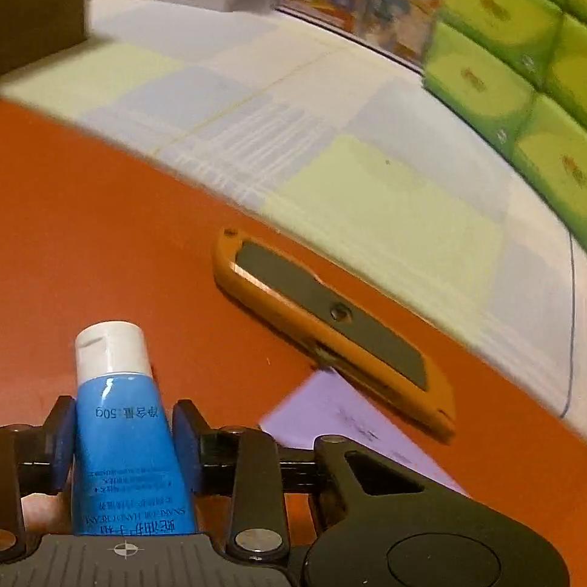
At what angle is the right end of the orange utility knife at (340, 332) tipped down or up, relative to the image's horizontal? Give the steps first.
Ends: right (459, 426); left (214, 243)
Result: 37 degrees down.
